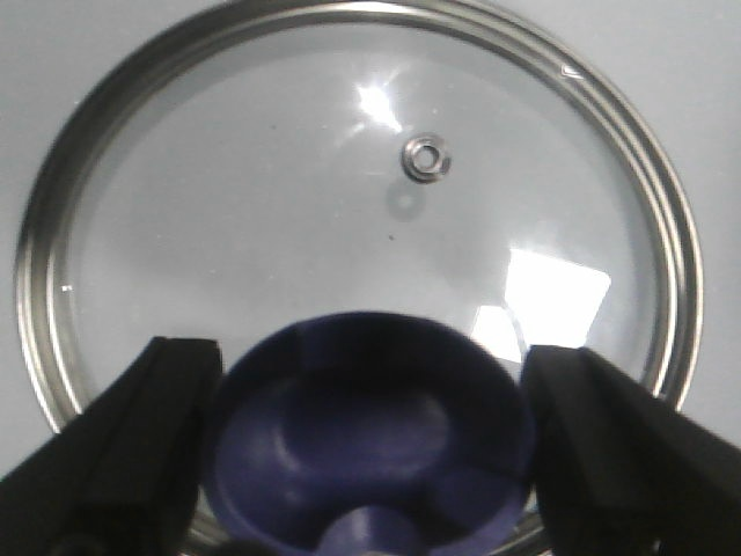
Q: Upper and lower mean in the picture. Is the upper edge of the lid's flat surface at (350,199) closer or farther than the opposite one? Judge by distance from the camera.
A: Closer
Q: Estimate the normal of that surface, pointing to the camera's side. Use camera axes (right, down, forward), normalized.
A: x=0.01, y=0.35, z=-0.94
